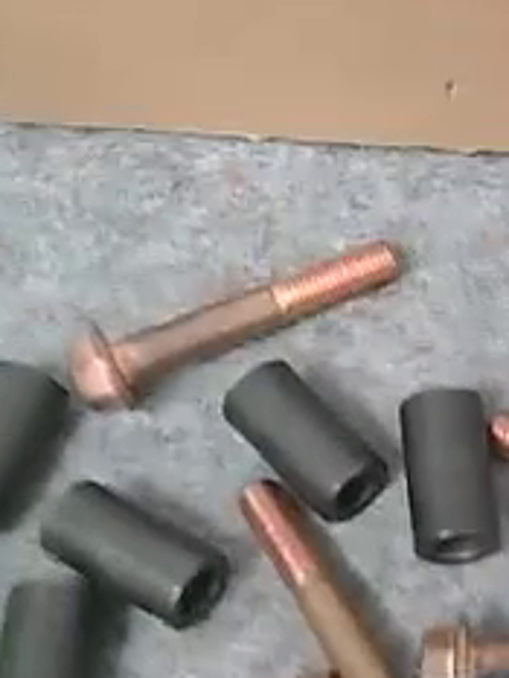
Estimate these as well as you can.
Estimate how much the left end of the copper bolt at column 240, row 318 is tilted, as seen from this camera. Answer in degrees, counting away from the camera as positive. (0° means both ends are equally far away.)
-5
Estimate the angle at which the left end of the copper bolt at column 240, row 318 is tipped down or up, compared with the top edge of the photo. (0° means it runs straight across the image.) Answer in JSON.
{"direction": "down", "degrees": 23}
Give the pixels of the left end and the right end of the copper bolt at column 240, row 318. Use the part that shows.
column 74, row 388 and column 398, row 253
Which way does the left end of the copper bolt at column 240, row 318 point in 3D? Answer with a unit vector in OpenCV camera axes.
[-0.91, 0.41, -0.09]
